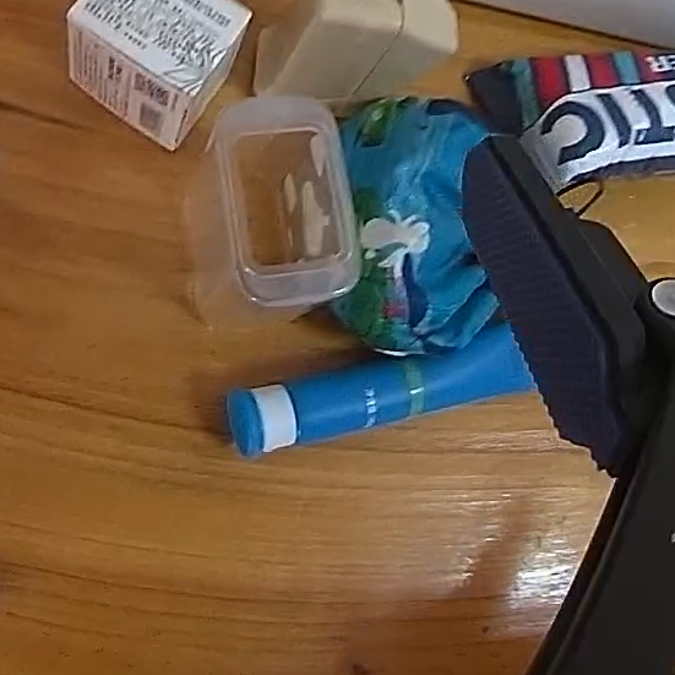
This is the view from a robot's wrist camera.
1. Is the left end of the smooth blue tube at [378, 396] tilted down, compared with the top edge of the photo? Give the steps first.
Ends: left [225, 427]; right [527, 354]
Result: yes
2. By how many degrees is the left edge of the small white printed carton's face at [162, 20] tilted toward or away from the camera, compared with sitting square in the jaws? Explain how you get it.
Normal (right, down, forward): (0.28, -0.06, -0.96)
Line between the fingertips: (0.99, -0.04, 0.17)
Result: toward the camera by 7°
